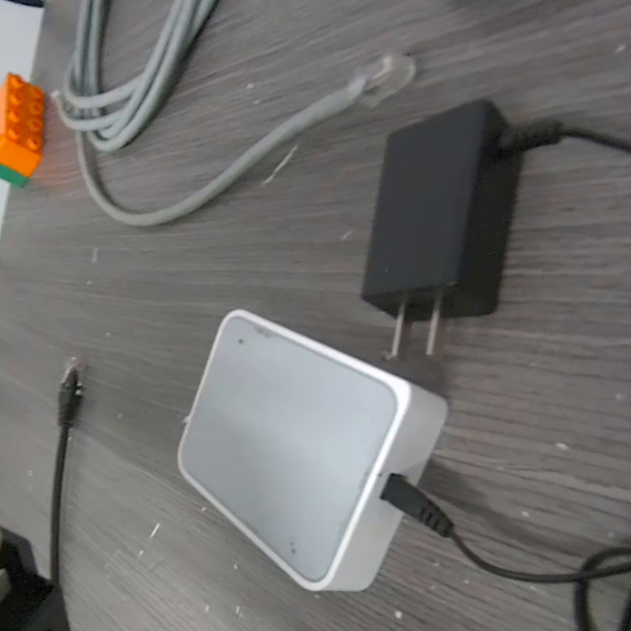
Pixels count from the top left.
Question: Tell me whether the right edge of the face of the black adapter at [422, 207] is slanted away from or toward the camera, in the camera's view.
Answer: toward the camera

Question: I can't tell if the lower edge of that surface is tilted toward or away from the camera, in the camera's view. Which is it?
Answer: toward the camera

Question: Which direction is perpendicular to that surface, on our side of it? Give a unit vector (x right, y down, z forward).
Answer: [-0.66, -0.32, -0.68]

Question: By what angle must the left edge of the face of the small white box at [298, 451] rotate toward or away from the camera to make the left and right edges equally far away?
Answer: turn it 45 deg toward the camera

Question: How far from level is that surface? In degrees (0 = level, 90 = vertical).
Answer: 0 deg

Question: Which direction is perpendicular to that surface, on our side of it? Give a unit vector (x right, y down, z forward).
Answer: [-0.67, -0.31, -0.67]

